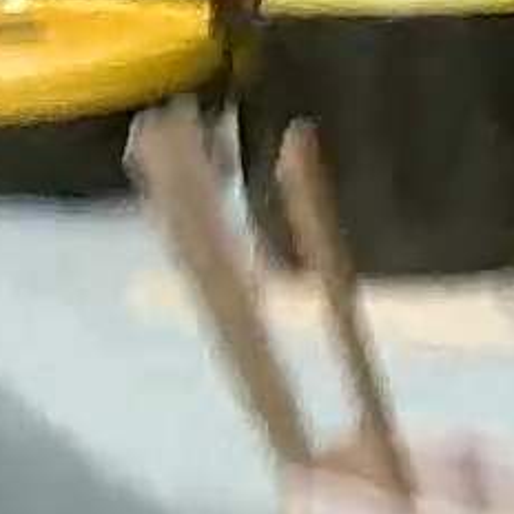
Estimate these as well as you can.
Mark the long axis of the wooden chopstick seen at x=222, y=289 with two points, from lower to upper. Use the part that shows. x=302, y=467 and x=149, y=108
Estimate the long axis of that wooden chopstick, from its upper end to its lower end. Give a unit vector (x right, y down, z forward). [0.38, 0.88, 0.28]
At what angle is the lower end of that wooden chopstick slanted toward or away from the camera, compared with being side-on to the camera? 17° away from the camera
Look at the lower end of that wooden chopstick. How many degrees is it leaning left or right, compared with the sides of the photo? 23° right
